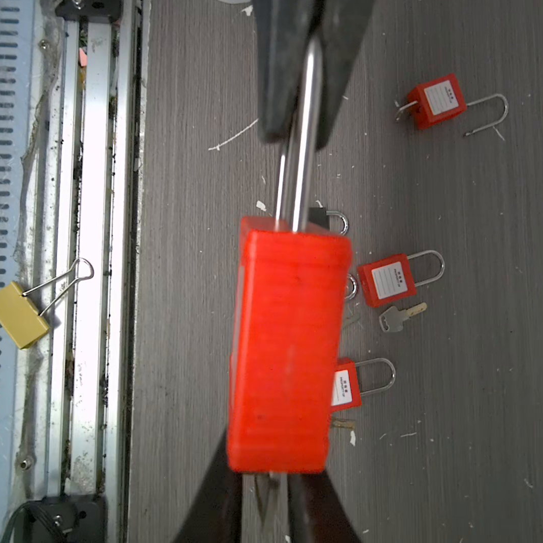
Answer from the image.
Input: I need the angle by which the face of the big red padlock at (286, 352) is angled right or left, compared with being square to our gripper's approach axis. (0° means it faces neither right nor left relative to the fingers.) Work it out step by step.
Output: Normal (right, down, forward): (0.10, 0.22, -0.97)
Fingers: (-0.02, -0.52, 0.85)
Result: Right by 5°.
